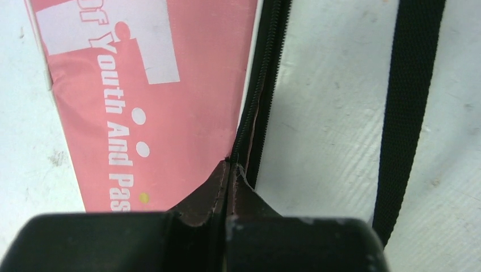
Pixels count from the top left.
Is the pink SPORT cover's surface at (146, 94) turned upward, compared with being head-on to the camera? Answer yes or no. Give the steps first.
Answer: Normal (right, down, forward): (-0.25, 0.28, -0.93)
Result: No.
